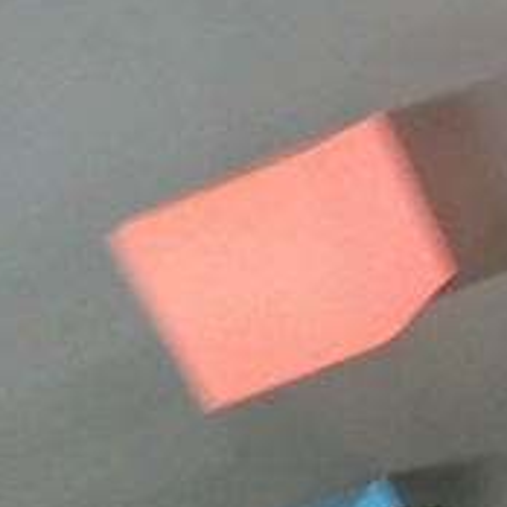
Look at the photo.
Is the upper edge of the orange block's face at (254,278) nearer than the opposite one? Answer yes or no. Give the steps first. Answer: Normal (right, down, forward): (-0.42, 0.32, -0.85)
Result: Yes.
